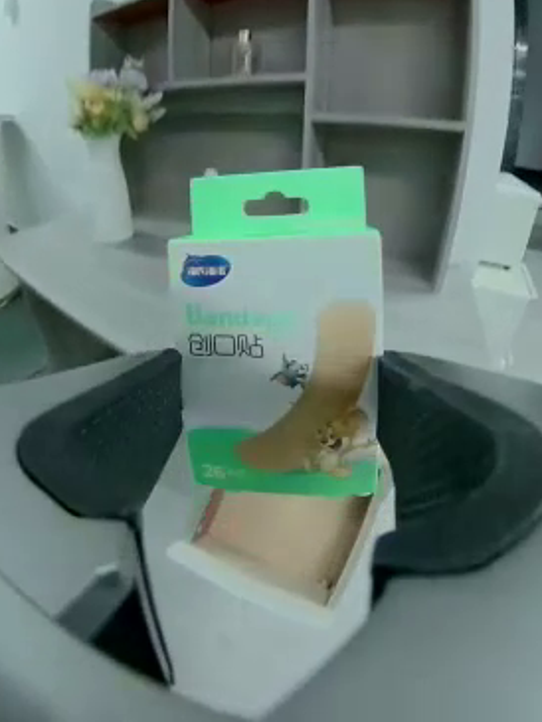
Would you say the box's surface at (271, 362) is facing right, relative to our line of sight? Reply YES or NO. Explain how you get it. Normal (right, down, forward): x=-0.14, y=0.42, z=-0.90
Result: NO
